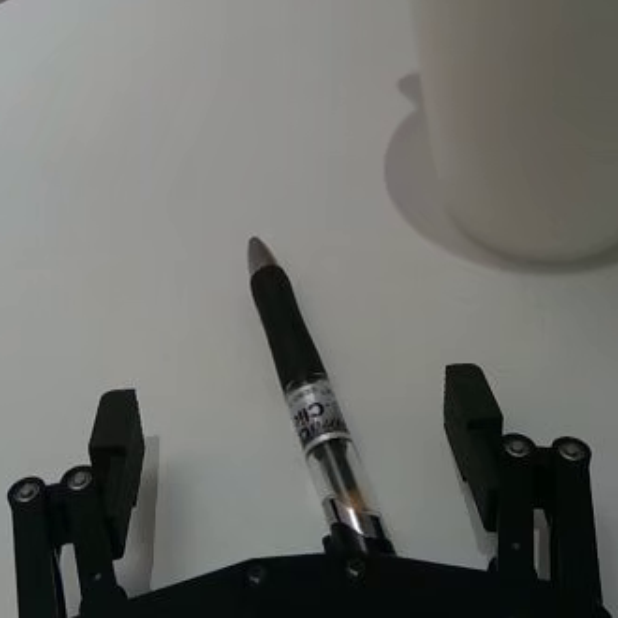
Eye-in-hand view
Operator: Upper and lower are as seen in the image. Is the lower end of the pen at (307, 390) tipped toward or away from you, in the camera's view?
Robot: toward
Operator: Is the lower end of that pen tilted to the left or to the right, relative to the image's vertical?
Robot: right
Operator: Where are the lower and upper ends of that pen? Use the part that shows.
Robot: (371, 560) and (249, 239)
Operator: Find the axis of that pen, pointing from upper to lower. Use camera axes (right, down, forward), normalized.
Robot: x=0.32, y=0.77, z=-0.55
